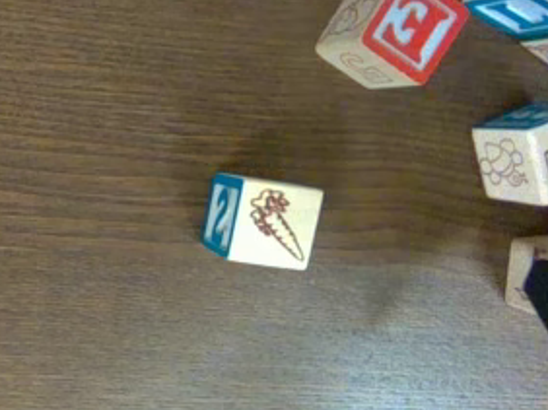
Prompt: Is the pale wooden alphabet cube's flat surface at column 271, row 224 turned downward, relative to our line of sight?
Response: Yes.

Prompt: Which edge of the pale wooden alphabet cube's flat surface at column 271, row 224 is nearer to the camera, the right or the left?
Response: The left edge.

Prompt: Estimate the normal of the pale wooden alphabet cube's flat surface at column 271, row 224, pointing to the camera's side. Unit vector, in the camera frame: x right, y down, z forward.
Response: (0.42, 0.15, -0.89)

